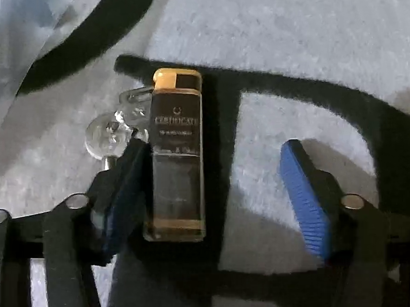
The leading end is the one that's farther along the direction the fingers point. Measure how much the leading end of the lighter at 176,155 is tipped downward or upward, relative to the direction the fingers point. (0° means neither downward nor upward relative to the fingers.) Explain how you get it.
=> Ends: upper 179,68; lower 175,241
Axis, lower to upper (right, down, forward): (-0.02, -0.95, 0.33)
Fingers: (0.03, -0.50, 0.86)
Result: 41 deg upward
